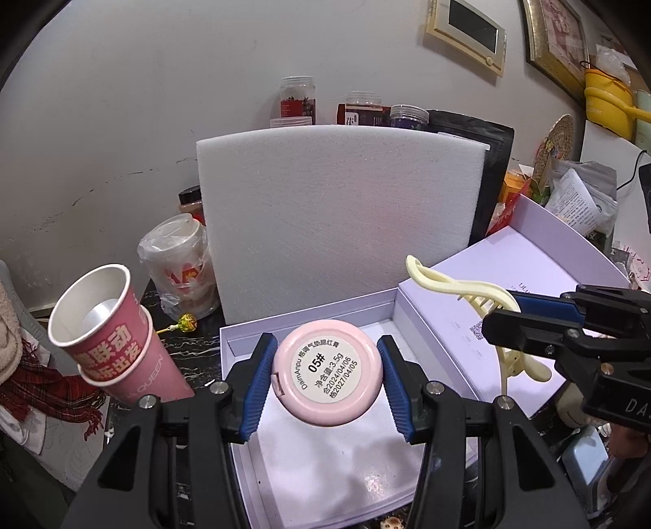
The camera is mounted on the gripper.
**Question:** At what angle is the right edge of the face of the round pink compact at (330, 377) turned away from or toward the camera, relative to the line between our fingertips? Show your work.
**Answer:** Normal (right, down, forward): [0.00, -0.57, -0.82]
Line between the fingertips: [1.00, 0.01, 0.02]
Result: toward the camera by 1 degree

